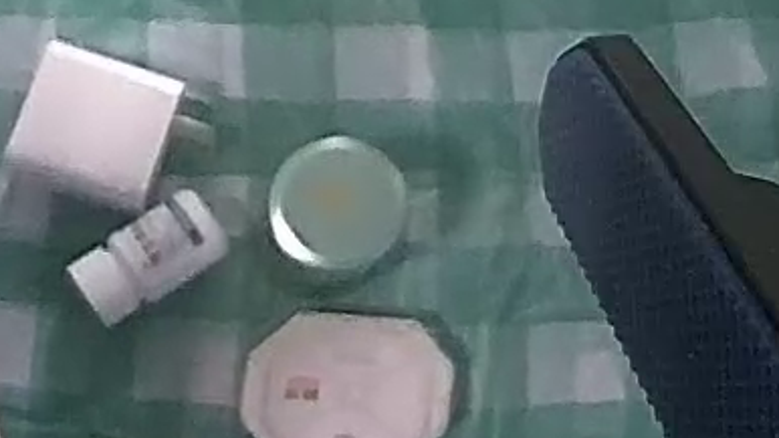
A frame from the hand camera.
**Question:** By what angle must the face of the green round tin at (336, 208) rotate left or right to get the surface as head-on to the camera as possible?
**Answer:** turn it 9 degrees left

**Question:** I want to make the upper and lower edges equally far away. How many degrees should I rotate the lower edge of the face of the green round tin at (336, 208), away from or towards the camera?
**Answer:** turn it 8 degrees away from the camera

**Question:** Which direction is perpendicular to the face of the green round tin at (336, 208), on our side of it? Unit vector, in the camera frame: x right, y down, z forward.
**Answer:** x=0.20, y=-0.13, z=-0.97

